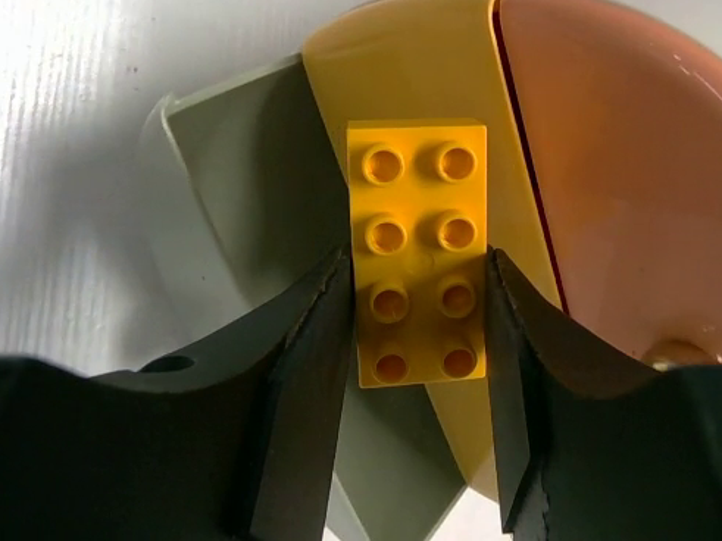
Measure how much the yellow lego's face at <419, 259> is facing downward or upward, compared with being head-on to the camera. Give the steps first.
Normal (right, down, forward): [-0.03, 0.29, -0.96]
Result: 16° down
